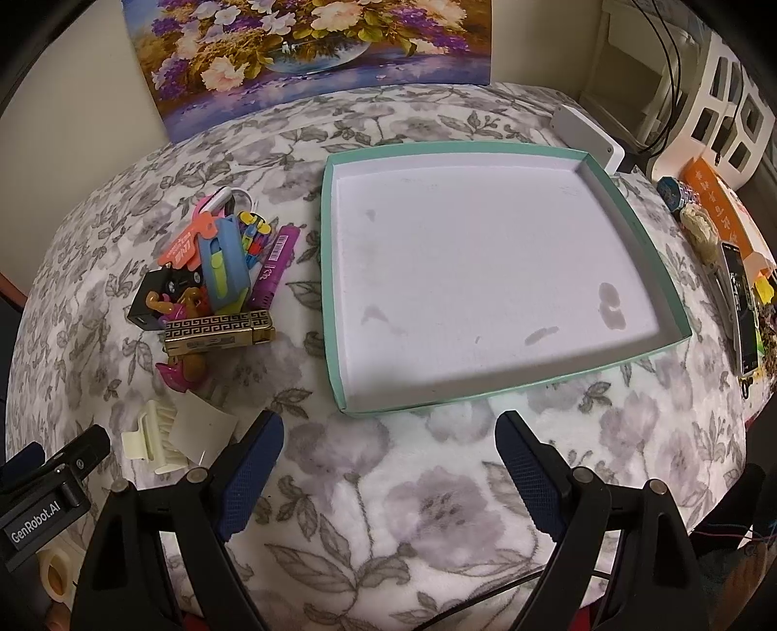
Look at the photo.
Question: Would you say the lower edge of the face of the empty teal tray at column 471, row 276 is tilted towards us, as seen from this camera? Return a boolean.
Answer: true

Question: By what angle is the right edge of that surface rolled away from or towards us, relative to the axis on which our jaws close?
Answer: towards by 4°

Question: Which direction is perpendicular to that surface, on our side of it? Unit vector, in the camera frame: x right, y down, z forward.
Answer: (-0.06, -0.42, -0.91)

